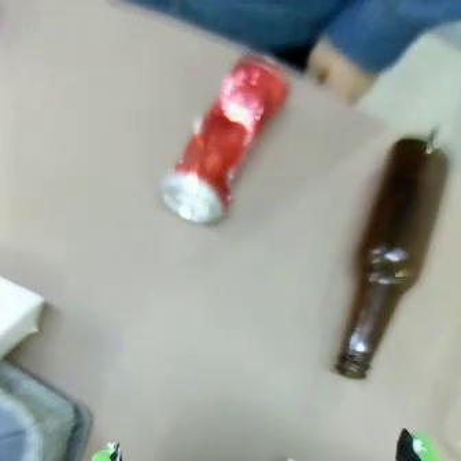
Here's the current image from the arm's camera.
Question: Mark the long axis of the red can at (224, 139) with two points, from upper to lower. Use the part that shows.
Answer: (267, 61) and (184, 218)

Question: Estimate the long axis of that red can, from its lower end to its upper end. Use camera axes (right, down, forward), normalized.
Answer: [0.41, -0.87, 0.26]

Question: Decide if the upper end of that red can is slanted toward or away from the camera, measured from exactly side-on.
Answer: away from the camera

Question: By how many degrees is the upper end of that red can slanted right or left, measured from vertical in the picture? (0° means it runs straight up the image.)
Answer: right by 28 degrees

